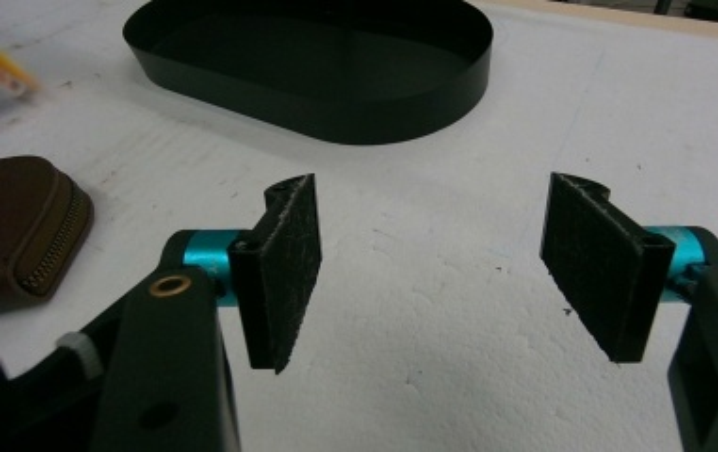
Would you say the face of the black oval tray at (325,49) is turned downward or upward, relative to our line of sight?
upward
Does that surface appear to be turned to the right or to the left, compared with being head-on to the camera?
to the left
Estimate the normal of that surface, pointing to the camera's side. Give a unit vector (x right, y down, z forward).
(-0.16, -0.64, -0.75)
